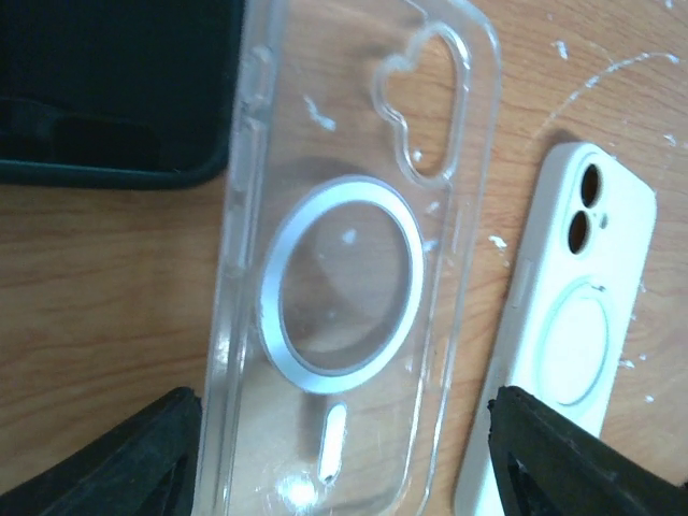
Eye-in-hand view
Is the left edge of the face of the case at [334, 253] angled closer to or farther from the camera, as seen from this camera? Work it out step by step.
Normal (right, down, forward): (0.54, 0.14, -0.83)
Result: closer to the camera
